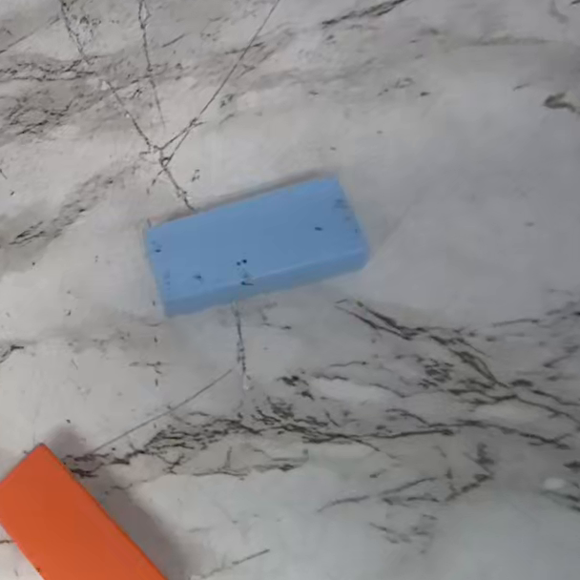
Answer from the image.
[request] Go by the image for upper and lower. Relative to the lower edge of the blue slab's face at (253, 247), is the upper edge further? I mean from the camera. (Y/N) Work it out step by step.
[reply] Normal (right, down, forward): (0.06, -0.38, -0.92)
Result: Y
